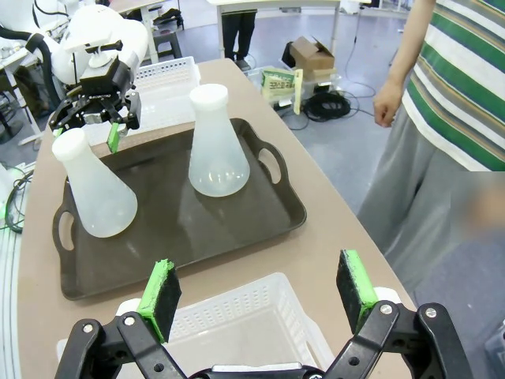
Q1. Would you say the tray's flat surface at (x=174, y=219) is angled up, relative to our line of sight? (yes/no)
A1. yes

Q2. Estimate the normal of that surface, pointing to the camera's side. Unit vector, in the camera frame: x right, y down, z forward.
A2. (-0.03, -0.64, -0.77)

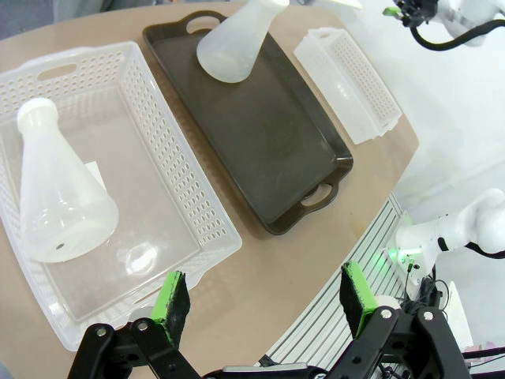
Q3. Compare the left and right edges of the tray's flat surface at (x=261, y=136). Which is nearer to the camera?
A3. the left edge

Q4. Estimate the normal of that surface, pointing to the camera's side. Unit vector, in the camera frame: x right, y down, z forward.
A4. (0.53, -0.30, -0.80)

